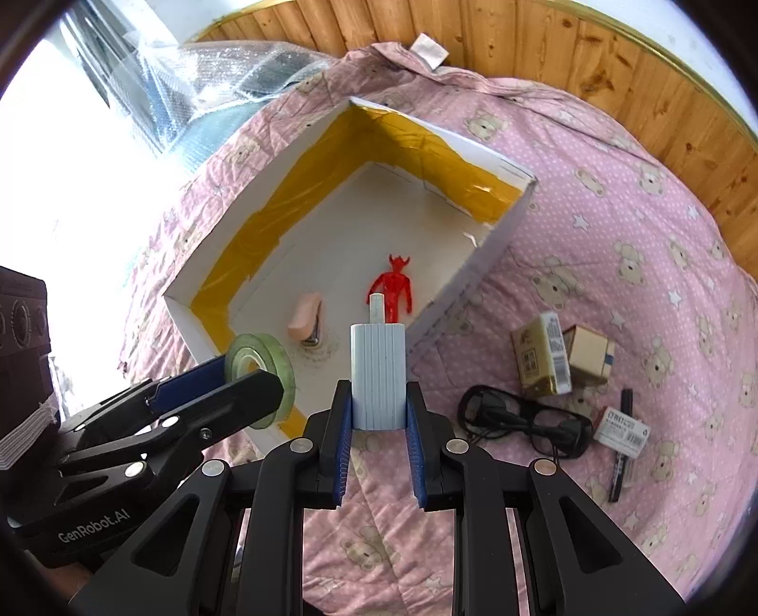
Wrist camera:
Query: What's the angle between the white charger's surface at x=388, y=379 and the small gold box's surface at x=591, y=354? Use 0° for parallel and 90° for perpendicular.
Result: 14°
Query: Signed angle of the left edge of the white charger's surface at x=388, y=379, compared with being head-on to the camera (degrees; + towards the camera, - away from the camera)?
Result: 5
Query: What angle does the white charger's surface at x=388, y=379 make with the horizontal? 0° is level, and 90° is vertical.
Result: 15°
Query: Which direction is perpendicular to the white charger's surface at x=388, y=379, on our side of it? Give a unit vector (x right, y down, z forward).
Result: (0.05, -0.26, -0.96)
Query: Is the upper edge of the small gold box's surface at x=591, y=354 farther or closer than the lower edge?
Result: Farther
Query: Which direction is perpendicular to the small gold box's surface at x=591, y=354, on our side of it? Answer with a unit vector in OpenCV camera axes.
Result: (-0.19, -0.31, -0.93)
